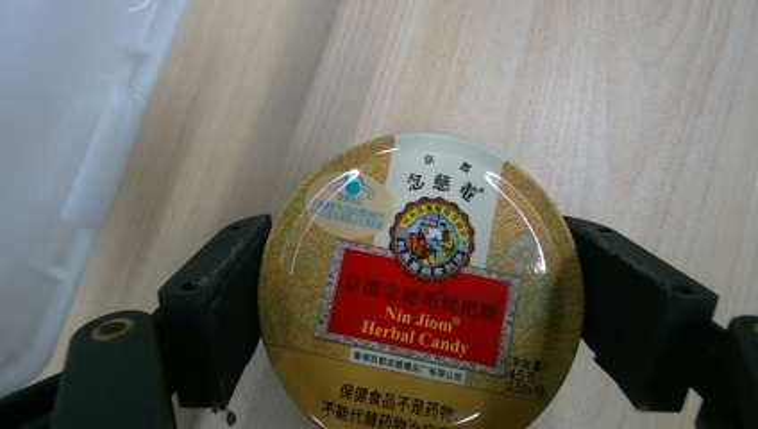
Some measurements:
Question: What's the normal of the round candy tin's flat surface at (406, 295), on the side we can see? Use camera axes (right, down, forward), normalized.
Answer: [0.00, -0.12, -0.99]

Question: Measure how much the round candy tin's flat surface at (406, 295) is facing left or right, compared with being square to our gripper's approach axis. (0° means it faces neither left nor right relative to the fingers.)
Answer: 0°.

